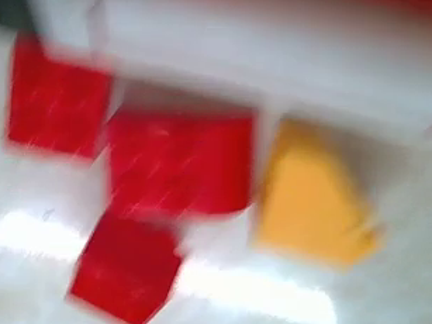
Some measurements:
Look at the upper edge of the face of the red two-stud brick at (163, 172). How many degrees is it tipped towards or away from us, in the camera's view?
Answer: Towards us by 17°
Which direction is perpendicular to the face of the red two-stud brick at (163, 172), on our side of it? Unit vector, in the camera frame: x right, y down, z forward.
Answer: x=-0.02, y=0.27, z=-0.96
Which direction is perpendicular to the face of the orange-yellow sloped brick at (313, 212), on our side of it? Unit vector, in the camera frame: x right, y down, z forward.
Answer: x=-0.08, y=0.33, z=-0.94
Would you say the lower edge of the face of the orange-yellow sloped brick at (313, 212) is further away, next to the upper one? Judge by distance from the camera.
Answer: Yes
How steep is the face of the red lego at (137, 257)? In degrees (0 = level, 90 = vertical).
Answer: 58°
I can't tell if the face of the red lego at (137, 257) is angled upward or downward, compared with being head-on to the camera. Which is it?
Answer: Upward
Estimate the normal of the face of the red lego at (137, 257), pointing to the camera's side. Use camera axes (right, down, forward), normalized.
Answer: x=0.33, y=-0.54, z=-0.77
